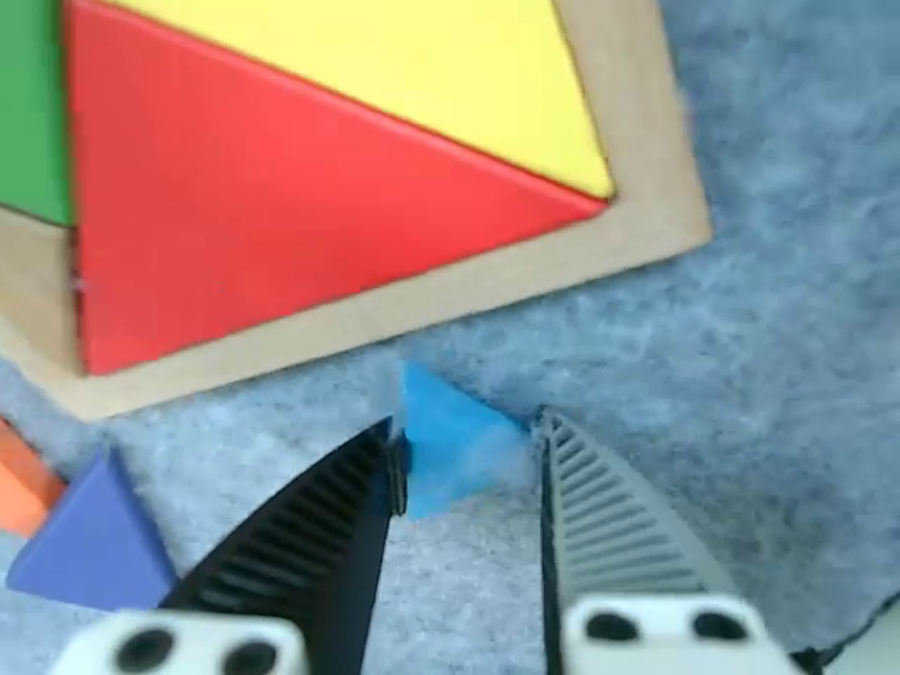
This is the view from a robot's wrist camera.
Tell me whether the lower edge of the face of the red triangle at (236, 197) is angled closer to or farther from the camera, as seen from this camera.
farther
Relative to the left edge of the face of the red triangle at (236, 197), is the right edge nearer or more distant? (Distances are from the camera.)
nearer
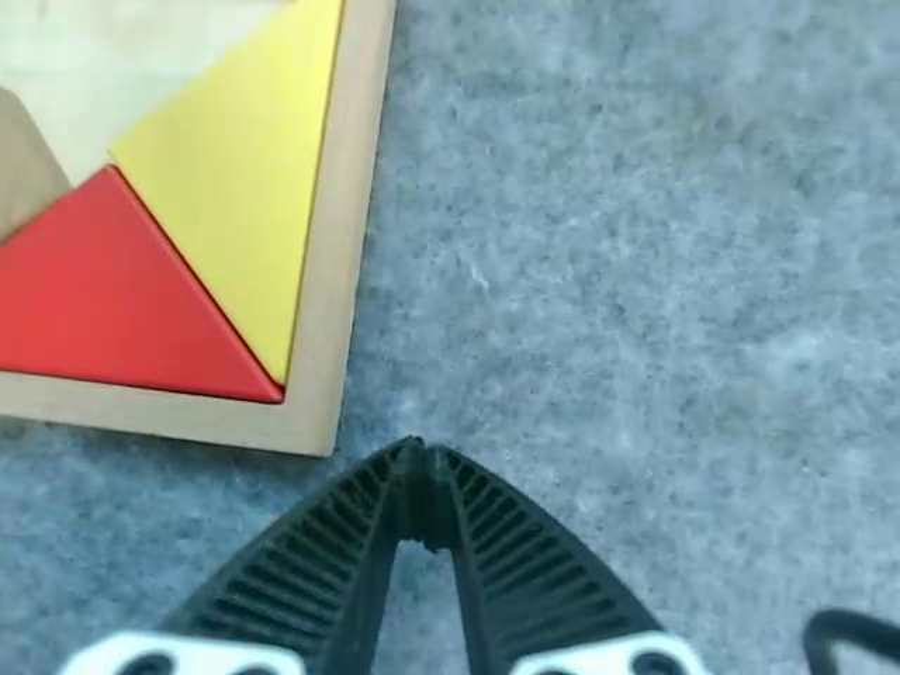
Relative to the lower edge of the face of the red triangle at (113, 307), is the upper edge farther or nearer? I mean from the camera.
farther
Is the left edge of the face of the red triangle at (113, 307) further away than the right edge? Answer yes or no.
yes
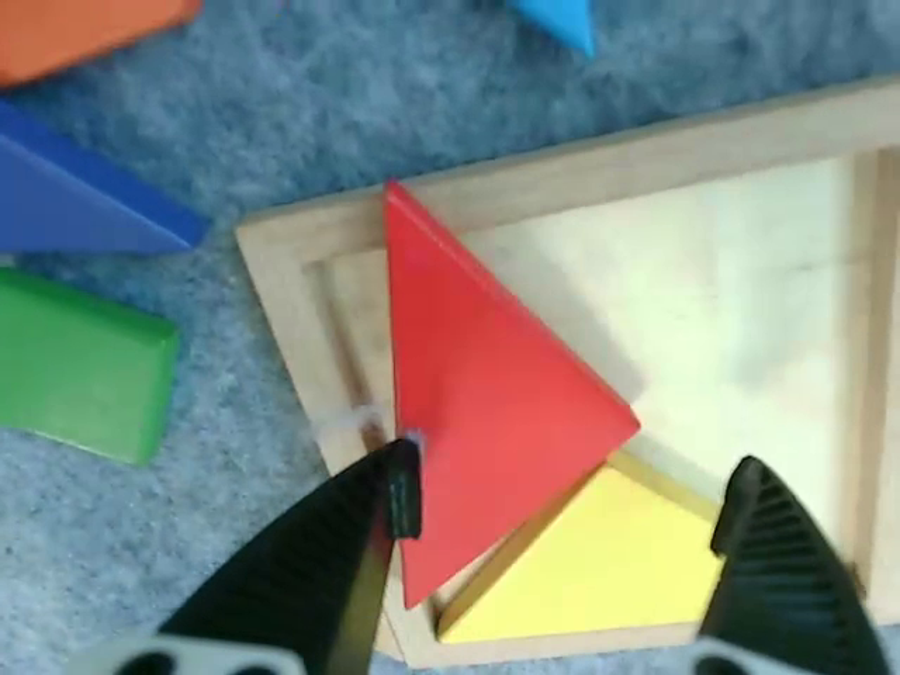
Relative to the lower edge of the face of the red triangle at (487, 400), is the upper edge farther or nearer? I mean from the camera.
nearer
